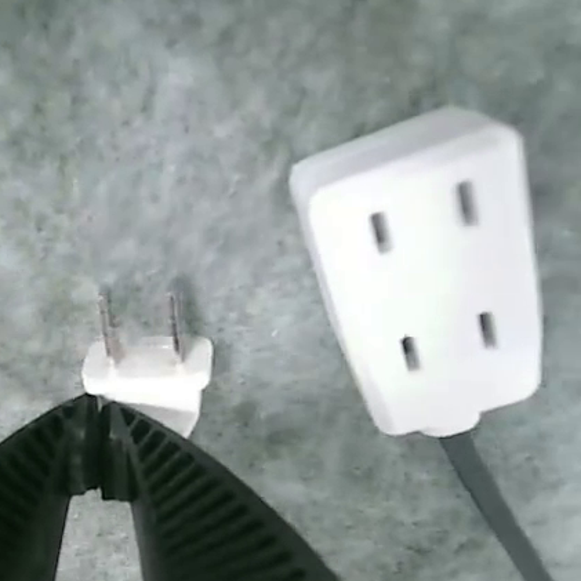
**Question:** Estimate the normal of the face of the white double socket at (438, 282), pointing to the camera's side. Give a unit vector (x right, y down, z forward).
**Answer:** x=0.13, y=0.41, z=-0.90

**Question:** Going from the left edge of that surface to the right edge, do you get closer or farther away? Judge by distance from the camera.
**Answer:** farther away

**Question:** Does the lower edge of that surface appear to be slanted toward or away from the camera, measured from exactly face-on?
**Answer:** away from the camera

